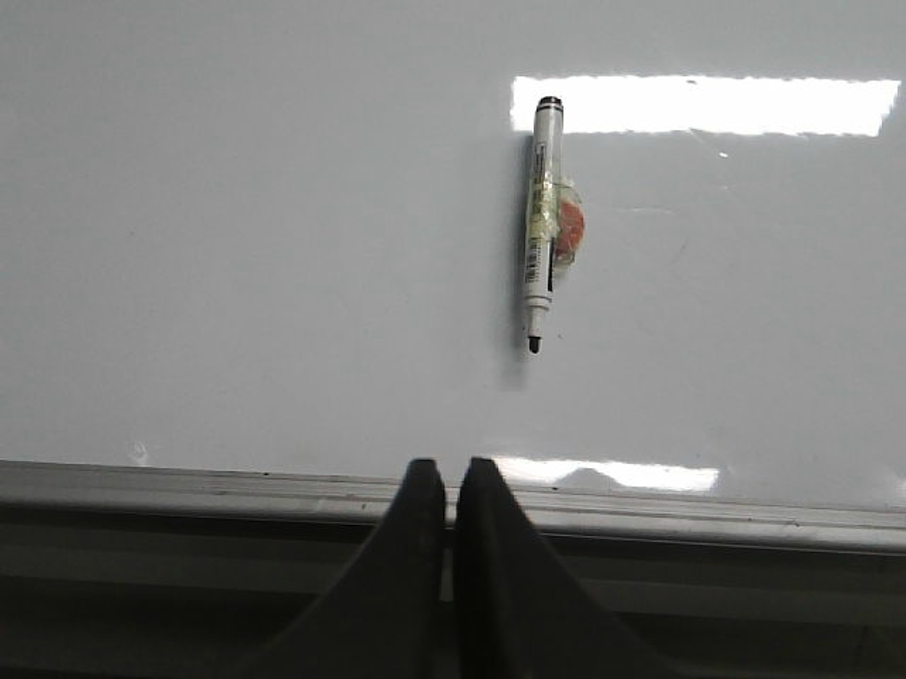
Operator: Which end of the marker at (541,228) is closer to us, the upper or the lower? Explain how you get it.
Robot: Ends: lower (533,352); upper (550,96)
Axis, upper to lower (right, down, forward): (-0.10, 0.96, -0.26)
Result: the lower end
